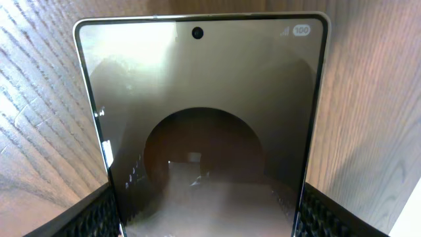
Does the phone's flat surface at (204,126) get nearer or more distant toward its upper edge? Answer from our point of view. Nearer.
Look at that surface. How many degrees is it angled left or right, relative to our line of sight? 6° left.
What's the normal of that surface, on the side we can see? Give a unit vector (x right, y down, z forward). [-0.07, 0.35, -0.93]
